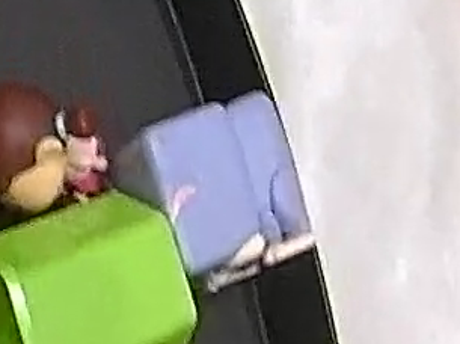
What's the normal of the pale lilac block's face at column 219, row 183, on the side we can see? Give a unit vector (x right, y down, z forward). (0.46, -0.24, -0.86)
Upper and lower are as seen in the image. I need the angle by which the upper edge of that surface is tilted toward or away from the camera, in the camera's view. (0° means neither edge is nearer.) Away by 15 deg.
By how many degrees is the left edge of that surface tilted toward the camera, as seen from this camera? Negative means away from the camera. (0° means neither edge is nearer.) 28
